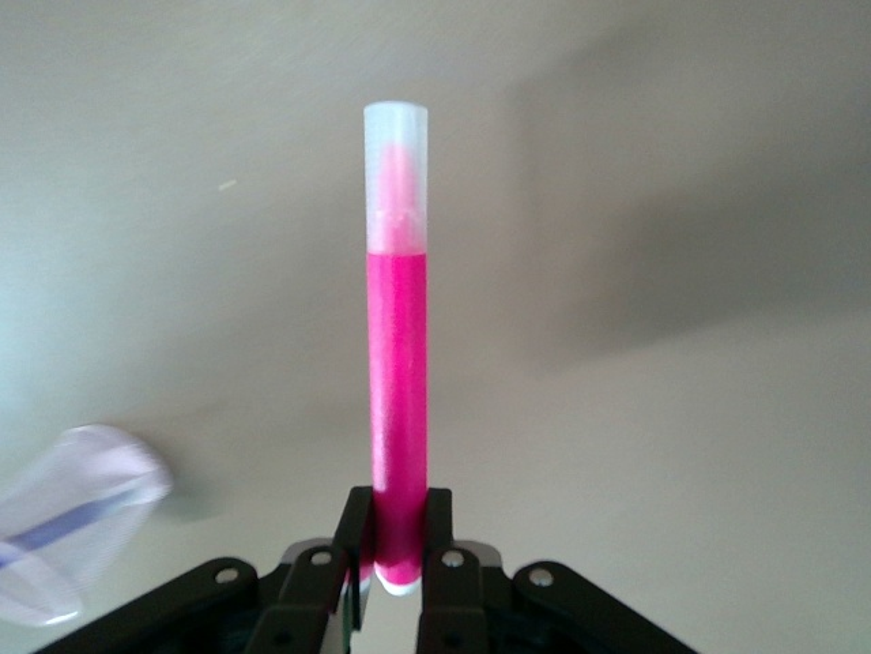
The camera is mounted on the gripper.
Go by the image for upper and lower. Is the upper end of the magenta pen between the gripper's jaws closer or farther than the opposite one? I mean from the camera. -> Closer.
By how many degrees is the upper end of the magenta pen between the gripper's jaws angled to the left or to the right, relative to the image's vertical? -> Left by 1°.
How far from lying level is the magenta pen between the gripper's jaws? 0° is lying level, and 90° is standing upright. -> 22°.
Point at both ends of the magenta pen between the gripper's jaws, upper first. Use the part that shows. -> (396, 102) and (401, 594)
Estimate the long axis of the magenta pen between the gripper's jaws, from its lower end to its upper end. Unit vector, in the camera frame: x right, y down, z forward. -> [0.00, -0.98, -0.18]
